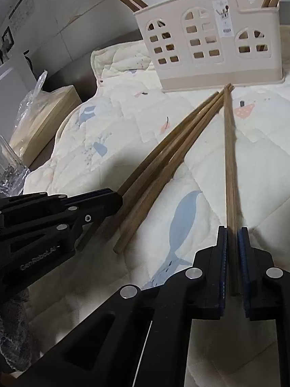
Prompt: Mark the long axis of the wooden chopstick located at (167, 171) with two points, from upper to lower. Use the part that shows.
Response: (227, 94) and (115, 252)

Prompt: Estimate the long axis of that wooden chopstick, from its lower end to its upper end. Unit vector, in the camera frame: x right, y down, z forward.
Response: x=0.55, y=-0.78, z=0.30

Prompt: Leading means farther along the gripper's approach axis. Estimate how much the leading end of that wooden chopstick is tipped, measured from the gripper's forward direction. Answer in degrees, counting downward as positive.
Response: -40

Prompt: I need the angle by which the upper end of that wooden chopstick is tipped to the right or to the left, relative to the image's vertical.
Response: right by 35°

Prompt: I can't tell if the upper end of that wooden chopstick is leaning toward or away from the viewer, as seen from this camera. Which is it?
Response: away

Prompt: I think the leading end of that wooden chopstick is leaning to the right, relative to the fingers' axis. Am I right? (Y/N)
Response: Y

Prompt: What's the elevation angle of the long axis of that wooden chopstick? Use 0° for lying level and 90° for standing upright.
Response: 0°

